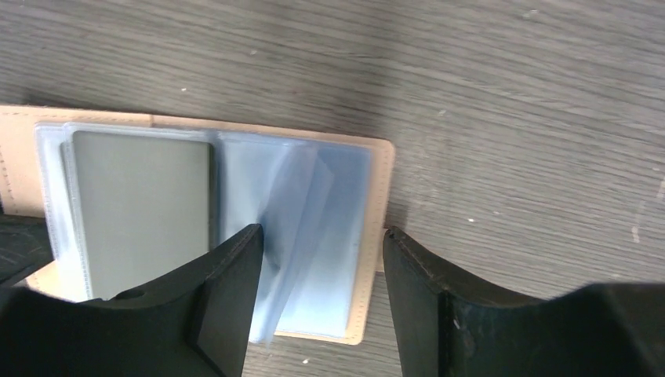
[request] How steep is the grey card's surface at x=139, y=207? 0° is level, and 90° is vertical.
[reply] 2 deg
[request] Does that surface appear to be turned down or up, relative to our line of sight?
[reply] down
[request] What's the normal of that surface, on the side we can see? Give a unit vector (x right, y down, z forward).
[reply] (0.04, 0.28, -0.96)
